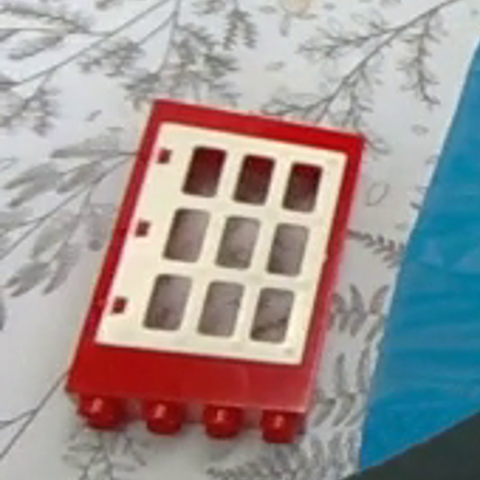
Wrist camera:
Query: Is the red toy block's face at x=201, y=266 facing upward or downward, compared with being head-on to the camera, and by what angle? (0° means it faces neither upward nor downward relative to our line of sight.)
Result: 18° upward
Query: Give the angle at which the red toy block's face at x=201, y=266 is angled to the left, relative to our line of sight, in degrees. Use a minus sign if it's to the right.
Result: 4
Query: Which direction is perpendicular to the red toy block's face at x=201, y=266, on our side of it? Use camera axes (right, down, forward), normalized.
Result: x=-0.05, y=-0.33, z=-0.94
